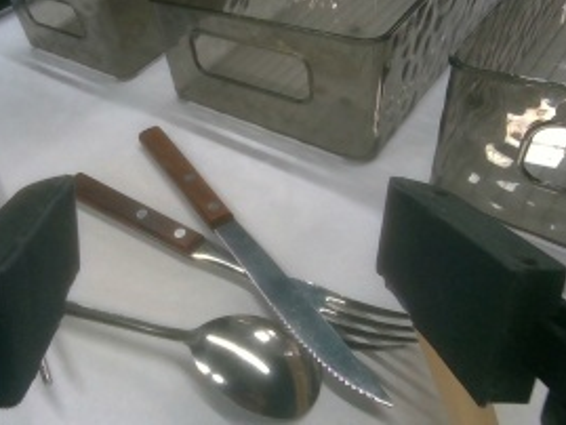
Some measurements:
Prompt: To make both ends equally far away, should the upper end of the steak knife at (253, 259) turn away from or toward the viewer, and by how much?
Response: Turn it toward the viewer by 35°

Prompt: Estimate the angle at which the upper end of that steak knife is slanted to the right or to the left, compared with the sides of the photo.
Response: To the left by 40°

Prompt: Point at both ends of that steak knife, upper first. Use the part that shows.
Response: (146, 129) and (380, 413)

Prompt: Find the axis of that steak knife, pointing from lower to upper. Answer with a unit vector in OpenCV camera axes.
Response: (-0.59, -0.61, 0.53)

